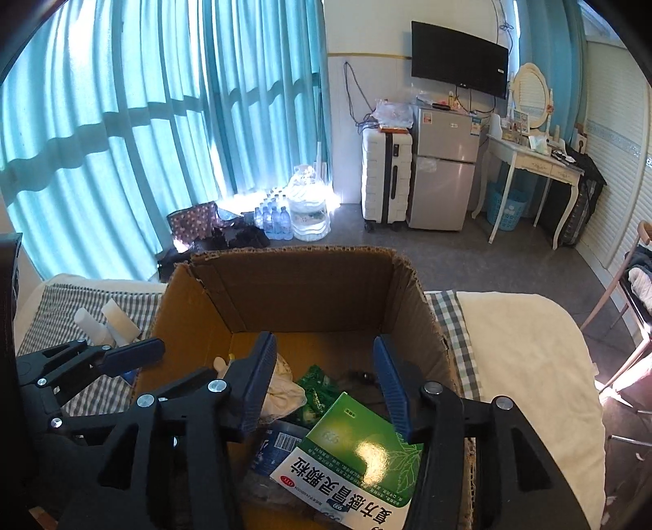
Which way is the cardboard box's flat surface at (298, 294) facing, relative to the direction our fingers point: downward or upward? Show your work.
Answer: Normal (right, down, forward): (-0.01, 0.70, -0.71)
Fingers: (0.00, -0.22, 0.98)
Result: Downward
